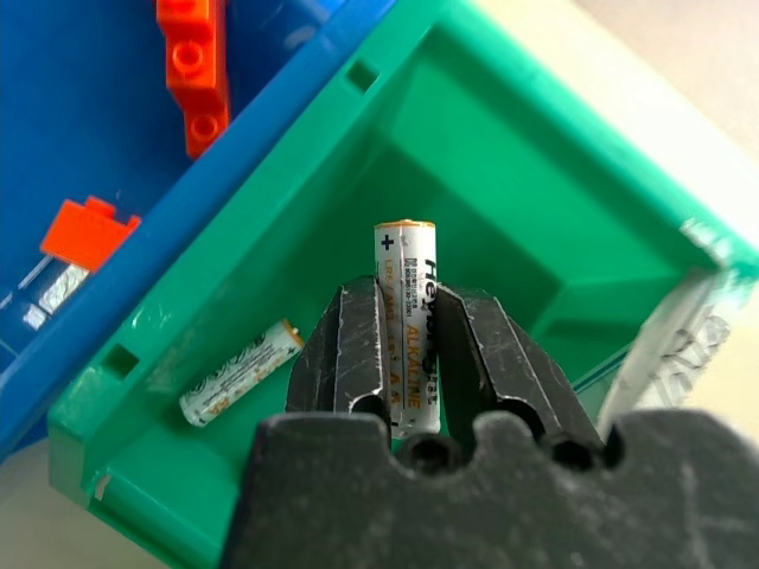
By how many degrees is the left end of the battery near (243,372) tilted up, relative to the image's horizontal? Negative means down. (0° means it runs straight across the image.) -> -38
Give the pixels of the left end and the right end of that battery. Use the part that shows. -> (185,417) and (296,330)
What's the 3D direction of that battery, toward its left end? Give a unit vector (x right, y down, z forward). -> x=-0.78, y=0.62, z=-0.13
